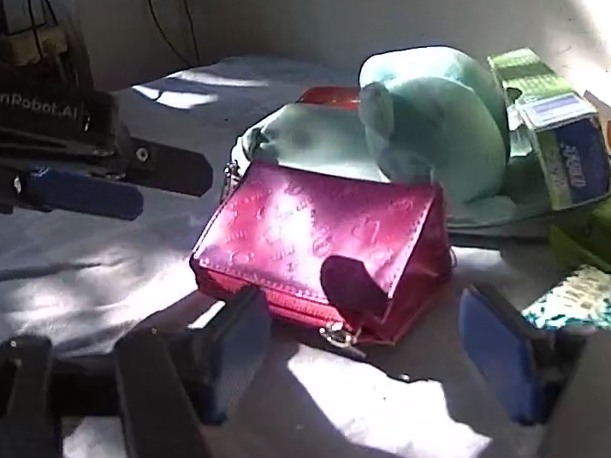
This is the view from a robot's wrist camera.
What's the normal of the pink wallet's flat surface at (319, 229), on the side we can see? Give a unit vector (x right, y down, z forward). (-0.39, -0.48, -0.79)
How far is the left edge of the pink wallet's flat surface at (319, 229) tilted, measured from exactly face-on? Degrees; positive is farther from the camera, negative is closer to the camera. 25
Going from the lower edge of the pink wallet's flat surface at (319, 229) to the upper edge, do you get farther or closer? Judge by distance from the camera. farther
